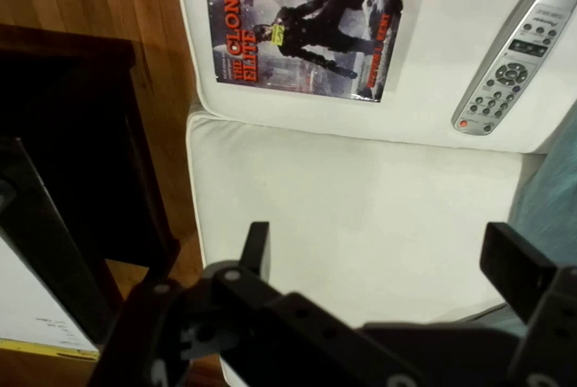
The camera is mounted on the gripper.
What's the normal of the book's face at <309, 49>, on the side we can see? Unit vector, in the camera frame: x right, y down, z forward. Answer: (-0.12, 0.70, -0.70)
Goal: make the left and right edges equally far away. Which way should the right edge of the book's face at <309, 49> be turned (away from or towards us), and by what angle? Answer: Turn it 5 degrees away from us
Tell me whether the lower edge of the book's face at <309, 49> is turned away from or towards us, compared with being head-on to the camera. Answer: Away from us
